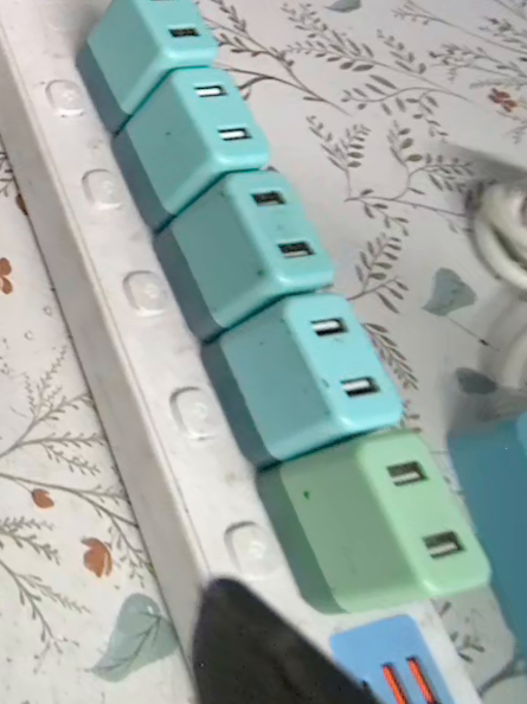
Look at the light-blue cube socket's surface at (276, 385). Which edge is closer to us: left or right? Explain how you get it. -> Normal (right, down, forward): [-0.71, 0.17, -0.68]
Result: right
